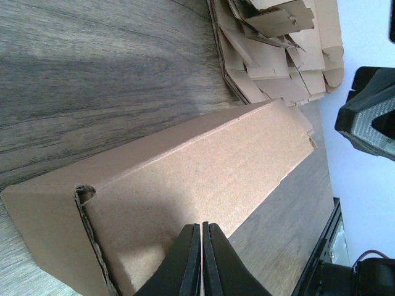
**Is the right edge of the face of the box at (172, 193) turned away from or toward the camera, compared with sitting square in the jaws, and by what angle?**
44° away

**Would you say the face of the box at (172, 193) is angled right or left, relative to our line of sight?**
right

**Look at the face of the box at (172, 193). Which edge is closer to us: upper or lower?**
lower

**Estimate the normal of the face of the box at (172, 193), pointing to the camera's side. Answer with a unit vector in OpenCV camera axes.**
x=0.68, y=-0.28, z=-0.68

